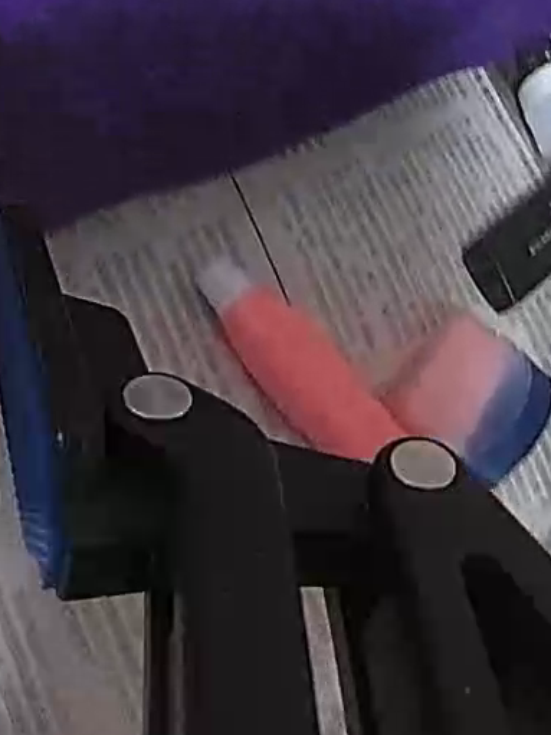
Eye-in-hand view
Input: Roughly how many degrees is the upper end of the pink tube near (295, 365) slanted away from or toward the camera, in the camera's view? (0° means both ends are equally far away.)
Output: away by 2°
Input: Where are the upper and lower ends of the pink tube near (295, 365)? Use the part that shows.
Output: (208, 269) and (379, 460)
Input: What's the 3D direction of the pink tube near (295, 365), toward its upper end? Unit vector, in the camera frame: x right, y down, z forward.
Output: (-0.67, -0.74, 0.04)
